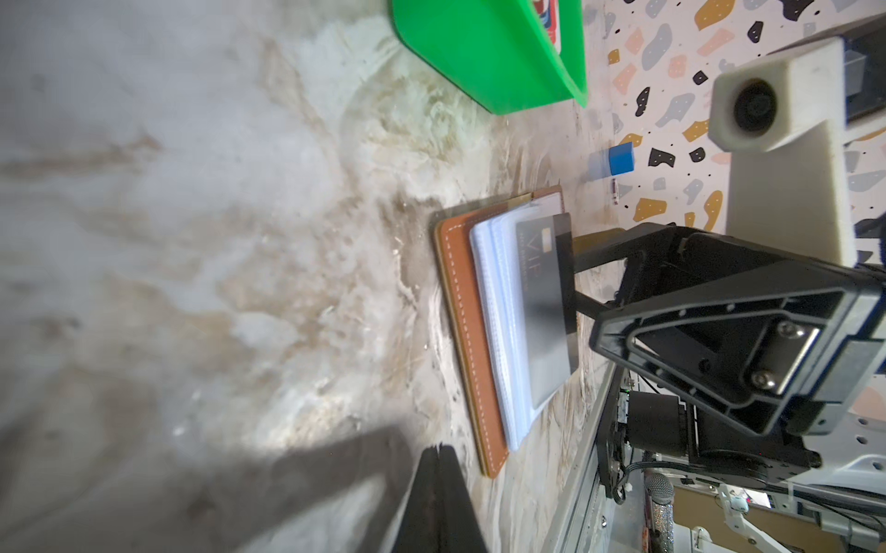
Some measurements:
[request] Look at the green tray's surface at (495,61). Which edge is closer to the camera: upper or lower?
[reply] upper
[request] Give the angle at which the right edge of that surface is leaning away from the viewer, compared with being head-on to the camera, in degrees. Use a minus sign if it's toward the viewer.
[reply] -6
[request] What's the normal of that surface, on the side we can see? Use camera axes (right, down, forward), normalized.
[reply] (-0.08, 0.99, 0.09)
